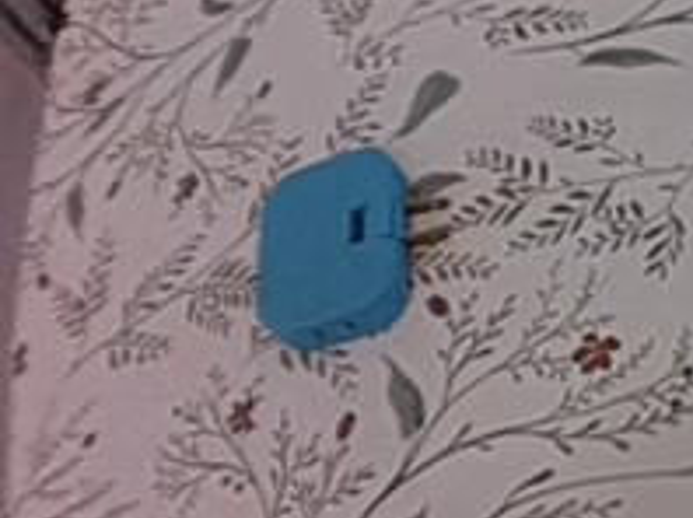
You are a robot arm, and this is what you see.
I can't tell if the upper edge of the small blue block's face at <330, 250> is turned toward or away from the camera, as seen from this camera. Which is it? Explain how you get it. Normal (right, down, forward): (-0.51, -0.46, -0.73)
Result: Away from the camera
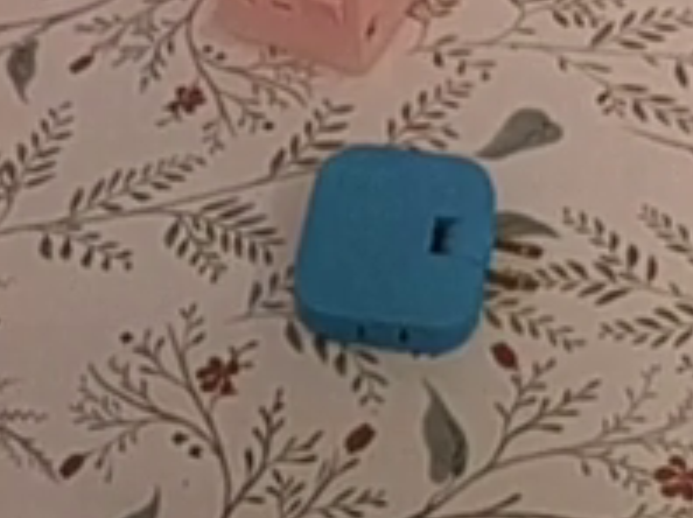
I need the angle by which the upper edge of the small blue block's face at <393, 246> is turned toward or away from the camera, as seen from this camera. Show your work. Normal (right, down, forward): (-0.04, -0.55, -0.83)
Result: Away from the camera by 34°
